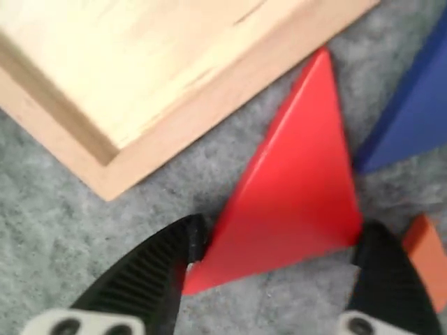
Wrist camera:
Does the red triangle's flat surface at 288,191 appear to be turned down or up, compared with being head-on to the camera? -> down
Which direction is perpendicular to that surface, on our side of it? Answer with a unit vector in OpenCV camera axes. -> x=0.04, y=0.47, z=-0.88
